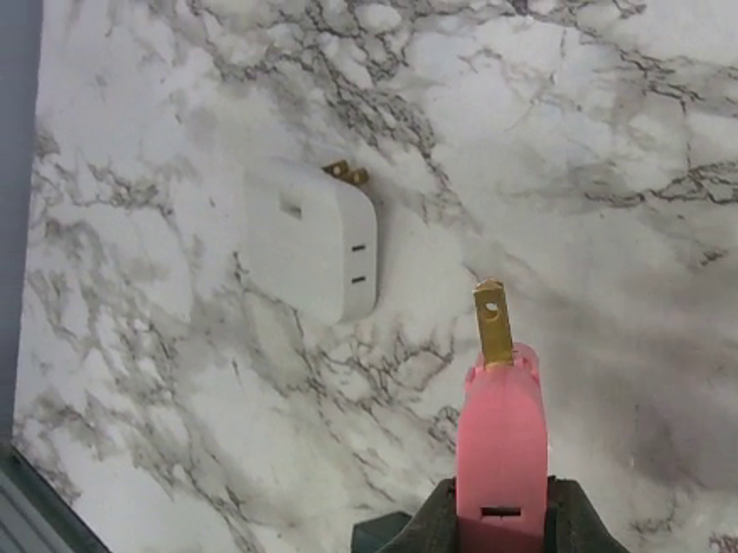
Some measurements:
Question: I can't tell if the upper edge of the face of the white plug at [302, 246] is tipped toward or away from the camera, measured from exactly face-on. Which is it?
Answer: Toward the camera

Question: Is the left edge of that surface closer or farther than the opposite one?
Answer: Farther

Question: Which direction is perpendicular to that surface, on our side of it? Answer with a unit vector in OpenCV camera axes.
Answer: [-0.78, 0.16, -0.61]

